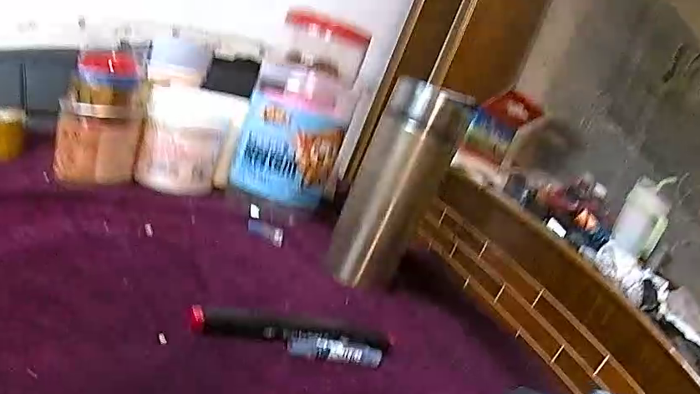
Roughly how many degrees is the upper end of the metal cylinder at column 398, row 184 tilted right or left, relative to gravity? 0 degrees
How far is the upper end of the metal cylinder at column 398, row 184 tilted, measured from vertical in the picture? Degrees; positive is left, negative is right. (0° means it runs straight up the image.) -26
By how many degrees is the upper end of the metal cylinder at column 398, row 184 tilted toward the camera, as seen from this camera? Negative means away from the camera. 8
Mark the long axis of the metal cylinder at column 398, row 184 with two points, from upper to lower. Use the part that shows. column 445, row 85 and column 349, row 286
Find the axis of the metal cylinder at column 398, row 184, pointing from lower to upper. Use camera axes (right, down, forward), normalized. [0.40, -0.90, -0.20]
